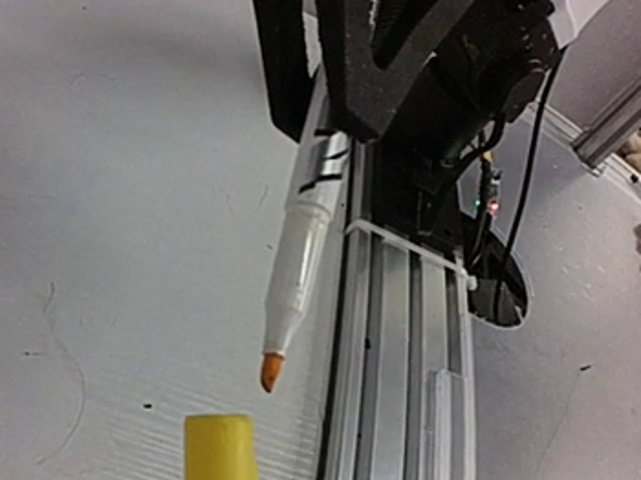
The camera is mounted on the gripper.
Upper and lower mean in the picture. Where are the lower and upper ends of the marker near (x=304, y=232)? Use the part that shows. (x=268, y=391) and (x=337, y=72)
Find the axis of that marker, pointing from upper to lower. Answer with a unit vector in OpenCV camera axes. x=-0.19, y=0.93, z=-0.32
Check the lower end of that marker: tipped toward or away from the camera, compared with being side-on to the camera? toward
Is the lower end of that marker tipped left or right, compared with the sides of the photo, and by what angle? 12 deg left
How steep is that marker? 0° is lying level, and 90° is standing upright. 24 deg
